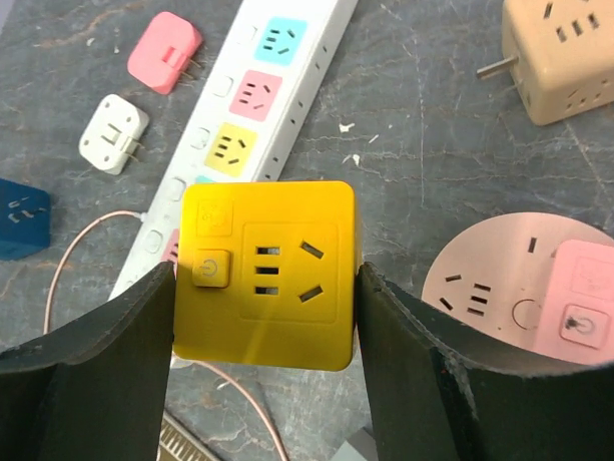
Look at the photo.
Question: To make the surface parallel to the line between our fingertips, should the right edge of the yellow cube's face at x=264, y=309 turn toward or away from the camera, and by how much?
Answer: turn it 8 degrees away from the camera

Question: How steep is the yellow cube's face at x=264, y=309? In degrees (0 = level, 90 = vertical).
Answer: 19 degrees

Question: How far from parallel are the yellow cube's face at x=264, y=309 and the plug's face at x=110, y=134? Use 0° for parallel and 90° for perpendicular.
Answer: 17 degrees

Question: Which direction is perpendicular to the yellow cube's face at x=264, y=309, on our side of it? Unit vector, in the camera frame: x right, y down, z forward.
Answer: [-0.07, -0.12, -0.99]

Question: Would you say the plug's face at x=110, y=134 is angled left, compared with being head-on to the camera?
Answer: yep

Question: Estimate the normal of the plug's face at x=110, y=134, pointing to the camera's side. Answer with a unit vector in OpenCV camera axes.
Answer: [-0.36, -0.16, -0.92]

